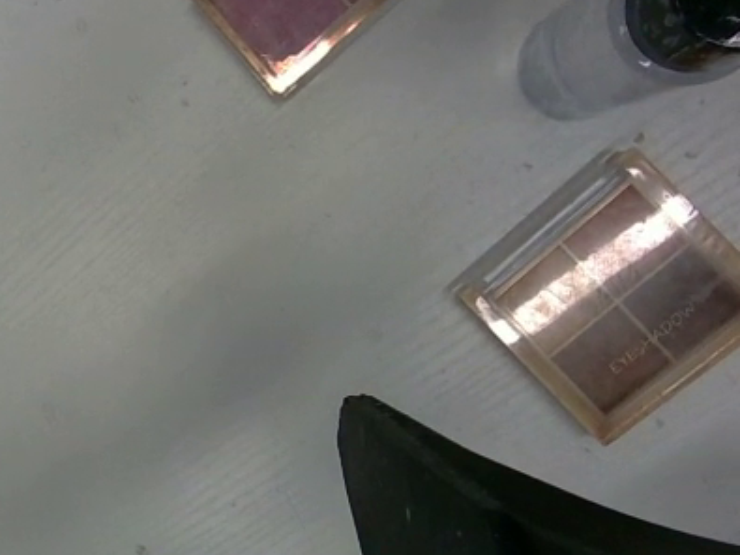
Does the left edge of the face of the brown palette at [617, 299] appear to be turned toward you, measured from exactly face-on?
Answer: Yep
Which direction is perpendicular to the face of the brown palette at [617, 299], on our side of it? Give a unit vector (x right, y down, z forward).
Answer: x=0.07, y=0.06, z=-1.00
